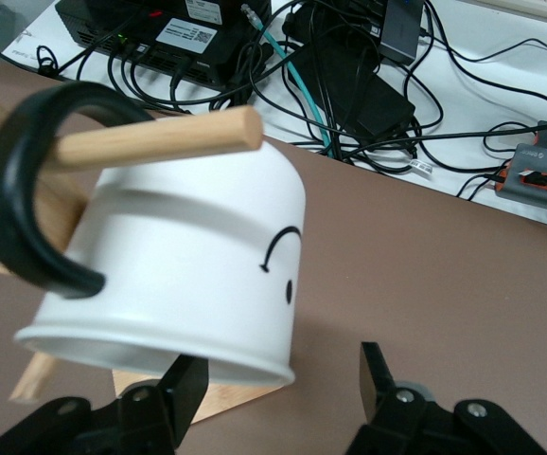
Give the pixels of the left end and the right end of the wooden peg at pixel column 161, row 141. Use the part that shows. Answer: column 40, row 159 and column 263, row 126
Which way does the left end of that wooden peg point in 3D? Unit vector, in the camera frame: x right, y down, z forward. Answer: x=-0.91, y=0.03, z=0.42
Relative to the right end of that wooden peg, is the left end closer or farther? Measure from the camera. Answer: Farther.
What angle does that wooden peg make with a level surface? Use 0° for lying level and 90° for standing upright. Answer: 22°.
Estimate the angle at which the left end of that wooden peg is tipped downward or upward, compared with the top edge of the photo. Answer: 8° down.
